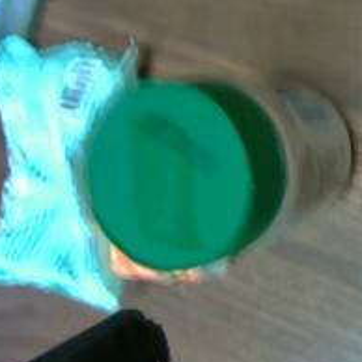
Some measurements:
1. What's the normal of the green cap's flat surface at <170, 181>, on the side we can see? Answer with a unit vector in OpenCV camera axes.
x=-0.60, y=0.12, z=-0.79
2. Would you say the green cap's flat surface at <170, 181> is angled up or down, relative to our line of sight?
down
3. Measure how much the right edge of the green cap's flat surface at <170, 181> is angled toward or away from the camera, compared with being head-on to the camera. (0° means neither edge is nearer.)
38 deg toward the camera
